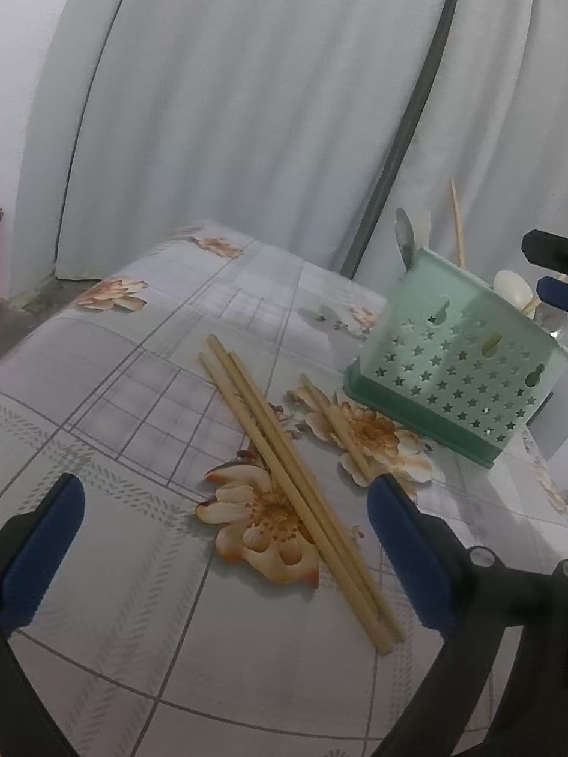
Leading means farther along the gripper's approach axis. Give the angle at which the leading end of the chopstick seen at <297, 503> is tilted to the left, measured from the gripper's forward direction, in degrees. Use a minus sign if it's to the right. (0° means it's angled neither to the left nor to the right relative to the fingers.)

28

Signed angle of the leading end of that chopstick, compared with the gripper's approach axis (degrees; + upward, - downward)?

32

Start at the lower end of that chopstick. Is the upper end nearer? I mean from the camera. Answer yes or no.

No.

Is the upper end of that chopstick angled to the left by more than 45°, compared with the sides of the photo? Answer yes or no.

No.

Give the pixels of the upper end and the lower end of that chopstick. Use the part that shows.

<203, 351> and <390, 652>

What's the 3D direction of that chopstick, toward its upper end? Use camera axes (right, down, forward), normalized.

[-0.51, -0.67, 0.54]

